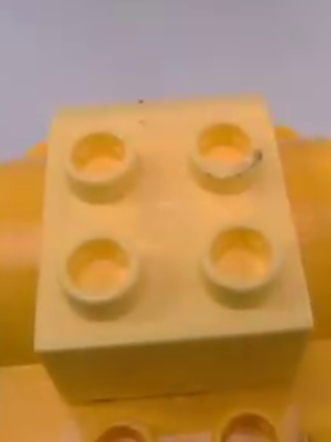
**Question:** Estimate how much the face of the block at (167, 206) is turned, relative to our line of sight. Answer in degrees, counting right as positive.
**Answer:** -4

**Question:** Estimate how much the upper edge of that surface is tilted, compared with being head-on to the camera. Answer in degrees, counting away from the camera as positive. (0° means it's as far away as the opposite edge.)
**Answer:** 31

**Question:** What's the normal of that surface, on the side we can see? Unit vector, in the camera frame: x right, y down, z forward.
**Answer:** (-0.06, -0.49, -0.87)

